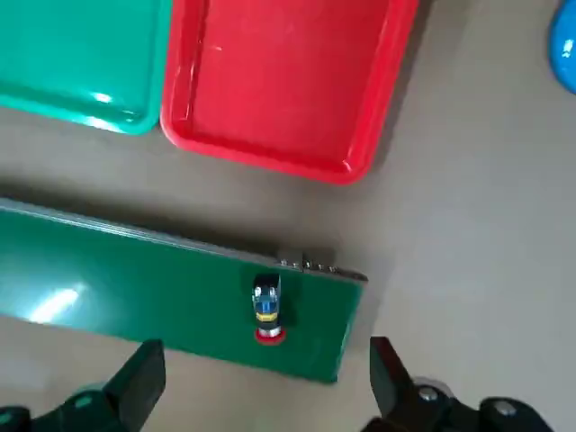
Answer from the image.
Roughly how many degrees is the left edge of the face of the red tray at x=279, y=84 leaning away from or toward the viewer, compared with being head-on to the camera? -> 4 deg away
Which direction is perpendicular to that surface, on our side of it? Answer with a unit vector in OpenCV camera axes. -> x=-0.05, y=0.26, z=-0.96
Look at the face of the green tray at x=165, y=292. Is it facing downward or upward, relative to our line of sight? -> Down
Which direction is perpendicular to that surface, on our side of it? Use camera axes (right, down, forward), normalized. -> x=-0.05, y=0.27, z=-0.96
